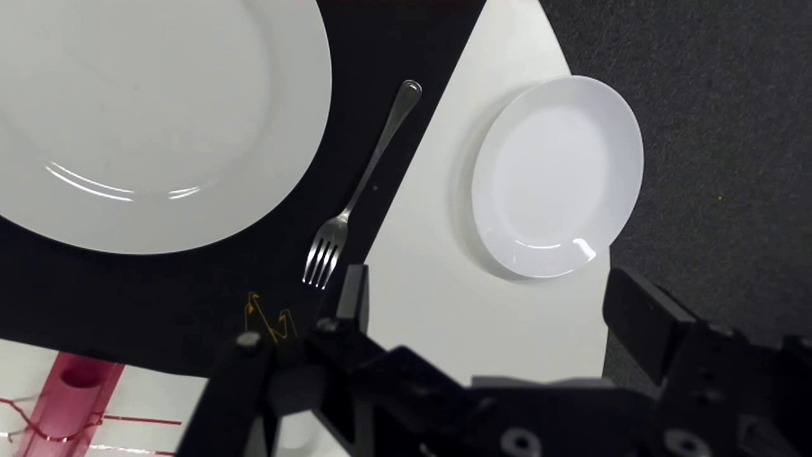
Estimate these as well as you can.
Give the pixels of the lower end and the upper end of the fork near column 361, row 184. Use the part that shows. column 307, row 284 and column 415, row 81
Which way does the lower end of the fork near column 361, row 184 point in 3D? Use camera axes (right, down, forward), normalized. [-0.48, 0.88, 0.05]
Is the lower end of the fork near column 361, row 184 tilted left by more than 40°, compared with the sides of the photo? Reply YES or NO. NO
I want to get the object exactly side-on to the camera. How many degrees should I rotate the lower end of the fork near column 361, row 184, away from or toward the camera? Turn it toward the camera by 1°
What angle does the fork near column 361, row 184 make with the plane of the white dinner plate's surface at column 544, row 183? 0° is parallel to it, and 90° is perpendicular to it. 2°
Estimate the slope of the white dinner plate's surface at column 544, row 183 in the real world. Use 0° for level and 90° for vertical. 1°
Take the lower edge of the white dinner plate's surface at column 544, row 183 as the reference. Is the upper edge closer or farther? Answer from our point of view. Closer
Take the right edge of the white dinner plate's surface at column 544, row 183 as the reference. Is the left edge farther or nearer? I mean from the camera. Nearer
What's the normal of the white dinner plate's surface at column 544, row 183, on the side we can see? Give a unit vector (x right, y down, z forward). [0.33, 0.27, -0.90]
